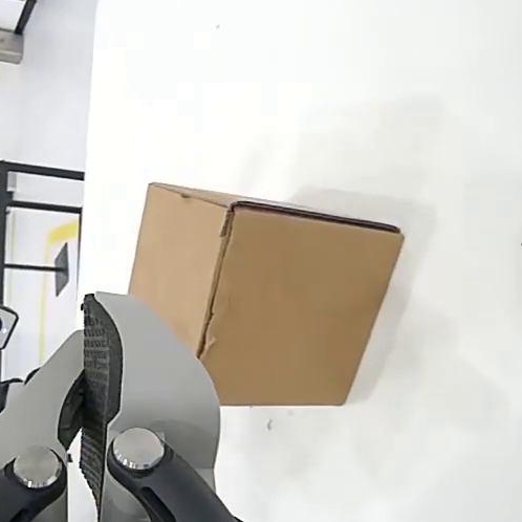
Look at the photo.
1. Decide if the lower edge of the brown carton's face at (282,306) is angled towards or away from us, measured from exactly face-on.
Away from us
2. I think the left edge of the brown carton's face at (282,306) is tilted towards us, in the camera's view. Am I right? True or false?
True
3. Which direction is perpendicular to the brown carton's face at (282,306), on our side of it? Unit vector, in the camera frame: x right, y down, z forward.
x=0.50, y=0.27, z=-0.82
